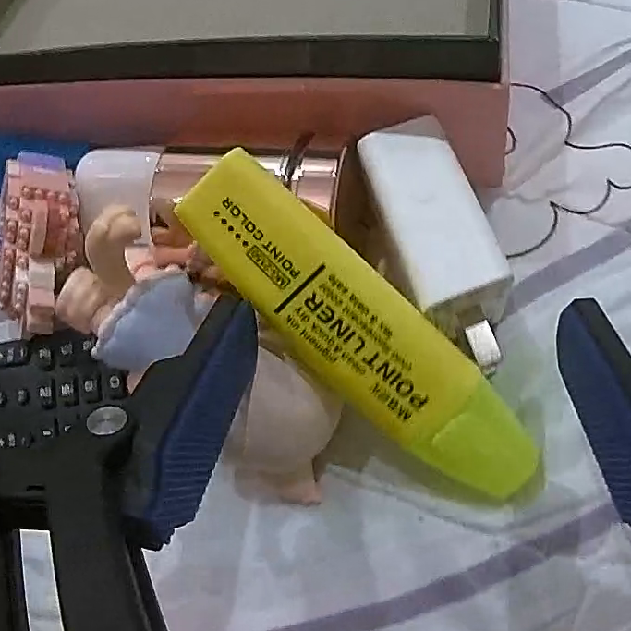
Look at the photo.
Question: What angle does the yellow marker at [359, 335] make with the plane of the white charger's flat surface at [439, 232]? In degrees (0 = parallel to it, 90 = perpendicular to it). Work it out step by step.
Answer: Ends: right [524, 482]; left [205, 174]
Axis, left to right (right, down, forward): x=0.71, y=0.70, z=0.08
Other normal: x=-0.11, y=-0.25, z=-0.96
Result: 19°

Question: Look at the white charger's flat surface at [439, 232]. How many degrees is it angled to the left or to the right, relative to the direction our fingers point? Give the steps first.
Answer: Normal (right, down, forward): x=-0.11, y=-0.25, z=-0.96
Fingers: x=0.14, y=-0.50, z=0.86
Result: 2° right

